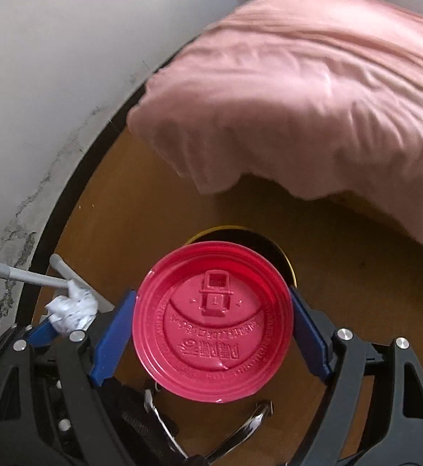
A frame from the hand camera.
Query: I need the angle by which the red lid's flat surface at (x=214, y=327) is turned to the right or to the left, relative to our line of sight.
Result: 4 deg to the left.
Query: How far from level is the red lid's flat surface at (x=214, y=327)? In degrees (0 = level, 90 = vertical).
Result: 20 deg.
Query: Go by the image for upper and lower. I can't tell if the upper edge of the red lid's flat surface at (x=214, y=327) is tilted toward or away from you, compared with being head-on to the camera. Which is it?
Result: Away from me.
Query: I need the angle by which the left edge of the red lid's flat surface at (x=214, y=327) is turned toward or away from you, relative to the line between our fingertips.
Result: 5 deg away from me.
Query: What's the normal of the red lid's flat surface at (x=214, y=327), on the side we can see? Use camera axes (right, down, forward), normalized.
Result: (-0.08, -0.60, -0.80)
